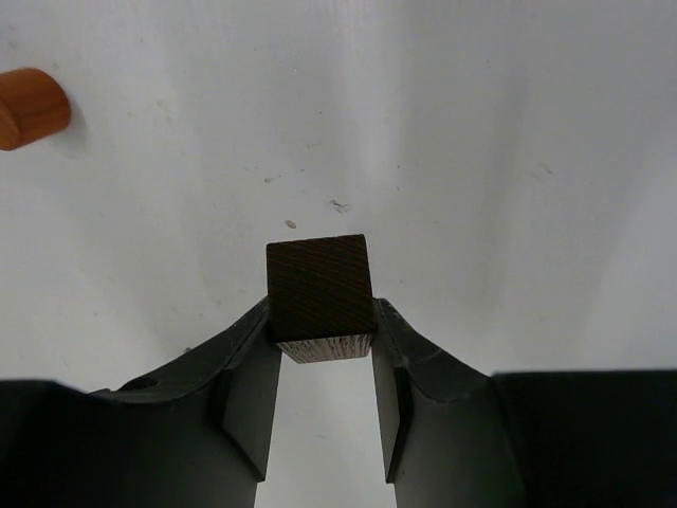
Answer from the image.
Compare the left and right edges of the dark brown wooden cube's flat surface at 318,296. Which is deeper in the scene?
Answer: left
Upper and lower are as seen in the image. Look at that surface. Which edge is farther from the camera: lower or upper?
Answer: upper
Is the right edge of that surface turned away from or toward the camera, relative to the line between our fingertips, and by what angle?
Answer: toward by 5°
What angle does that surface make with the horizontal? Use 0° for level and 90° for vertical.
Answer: 53°
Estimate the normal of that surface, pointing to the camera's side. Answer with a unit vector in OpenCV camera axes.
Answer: [-0.10, -0.32, -0.94]
